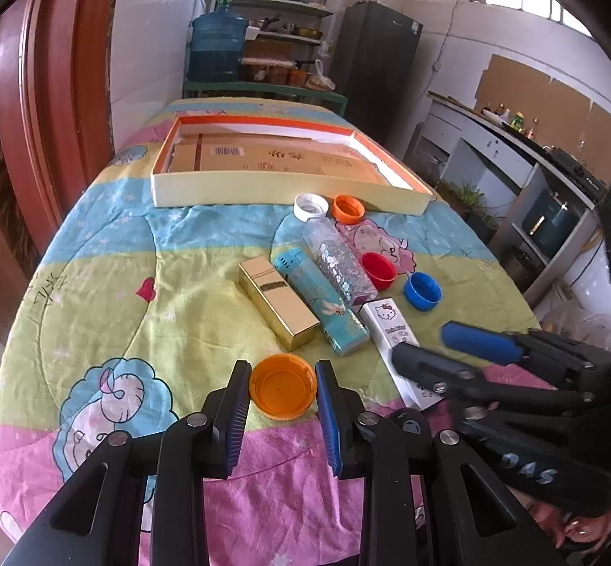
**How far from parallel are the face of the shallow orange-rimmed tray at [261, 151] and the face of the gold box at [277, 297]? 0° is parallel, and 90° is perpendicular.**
4 deg

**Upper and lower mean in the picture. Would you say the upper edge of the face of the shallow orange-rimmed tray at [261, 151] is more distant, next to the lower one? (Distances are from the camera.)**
yes

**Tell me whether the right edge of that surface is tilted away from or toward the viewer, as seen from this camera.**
away from the viewer

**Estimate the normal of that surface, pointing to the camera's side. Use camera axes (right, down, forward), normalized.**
x=0.22, y=-0.69, z=-0.69

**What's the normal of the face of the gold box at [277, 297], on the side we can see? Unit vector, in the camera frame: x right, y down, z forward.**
x=0.18, y=-0.66, z=-0.73

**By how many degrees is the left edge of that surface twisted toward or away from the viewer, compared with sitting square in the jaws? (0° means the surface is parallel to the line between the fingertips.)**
6 deg toward the viewer

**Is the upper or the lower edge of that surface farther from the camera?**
the upper edge

